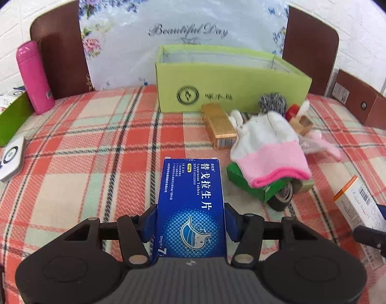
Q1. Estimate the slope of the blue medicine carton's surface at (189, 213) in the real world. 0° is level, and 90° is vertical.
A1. 3 degrees

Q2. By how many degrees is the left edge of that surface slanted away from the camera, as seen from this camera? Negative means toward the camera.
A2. 1

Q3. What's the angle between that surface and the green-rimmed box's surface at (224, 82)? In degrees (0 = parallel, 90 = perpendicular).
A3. 89 degrees

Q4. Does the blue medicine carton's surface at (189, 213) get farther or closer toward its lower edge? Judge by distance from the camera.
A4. closer

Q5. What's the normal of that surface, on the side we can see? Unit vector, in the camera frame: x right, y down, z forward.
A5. [0.00, -0.71, -0.71]

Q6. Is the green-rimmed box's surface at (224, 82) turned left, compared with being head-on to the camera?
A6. no

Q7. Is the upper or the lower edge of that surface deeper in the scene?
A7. the lower edge

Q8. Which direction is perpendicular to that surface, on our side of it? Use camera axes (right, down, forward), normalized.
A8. [0.09, 0.72, -0.69]

